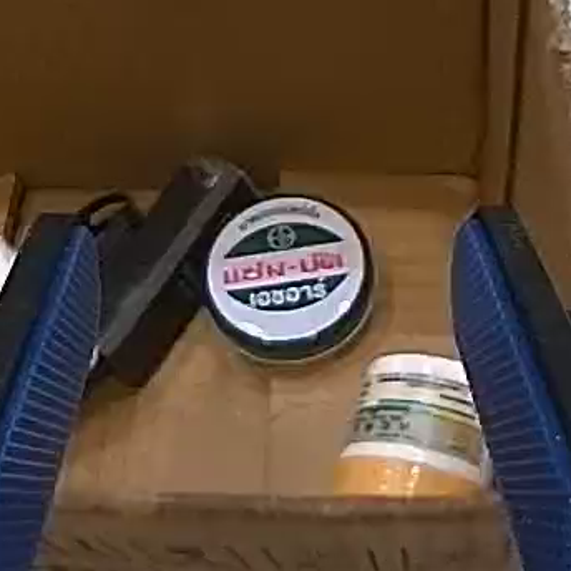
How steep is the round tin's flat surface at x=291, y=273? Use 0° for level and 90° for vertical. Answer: 7 deg
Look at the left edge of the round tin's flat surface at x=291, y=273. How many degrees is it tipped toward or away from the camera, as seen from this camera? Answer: 6 deg away
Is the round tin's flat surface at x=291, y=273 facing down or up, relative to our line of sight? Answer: Up
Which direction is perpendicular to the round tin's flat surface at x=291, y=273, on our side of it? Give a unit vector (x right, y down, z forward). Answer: [-0.10, -0.31, -0.95]
